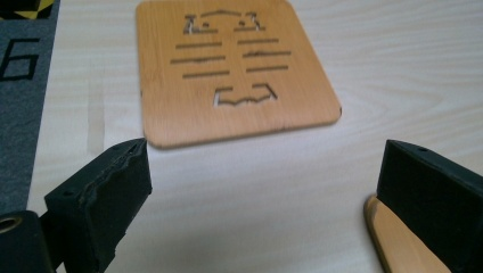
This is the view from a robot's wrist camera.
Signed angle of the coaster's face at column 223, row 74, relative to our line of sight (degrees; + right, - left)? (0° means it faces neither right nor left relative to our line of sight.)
6
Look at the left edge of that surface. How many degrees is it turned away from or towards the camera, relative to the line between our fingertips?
Towards by 8 degrees.
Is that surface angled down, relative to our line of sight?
No.
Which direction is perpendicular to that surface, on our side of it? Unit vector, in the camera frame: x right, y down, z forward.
(0.13, -0.46, -0.88)
